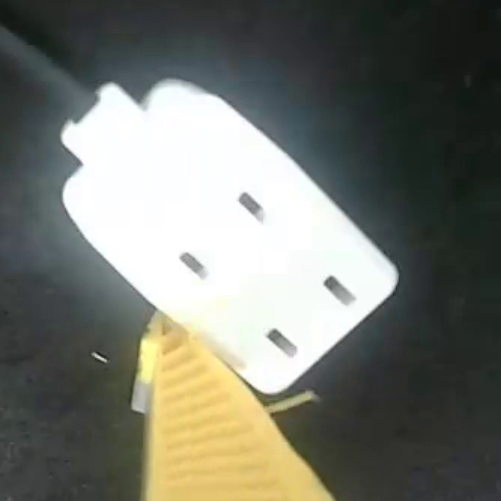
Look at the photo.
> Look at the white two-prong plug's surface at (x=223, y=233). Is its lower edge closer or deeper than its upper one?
Deeper.
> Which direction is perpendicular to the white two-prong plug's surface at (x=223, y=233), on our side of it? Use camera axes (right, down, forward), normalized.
(0.21, 0.42, -0.88)
